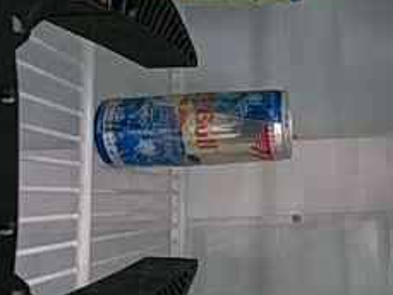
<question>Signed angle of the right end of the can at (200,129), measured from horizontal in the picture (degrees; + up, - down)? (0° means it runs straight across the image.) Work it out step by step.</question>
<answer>Ends: right (291,124); left (95,135)
Result: 3</answer>
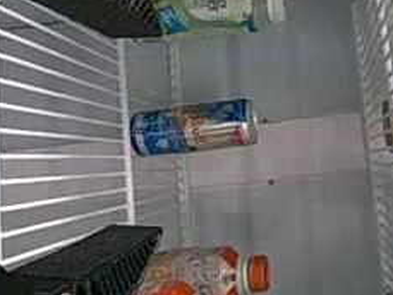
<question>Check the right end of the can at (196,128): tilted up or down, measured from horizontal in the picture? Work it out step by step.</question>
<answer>Ends: right (256,118); left (131,139)
Result: up</answer>
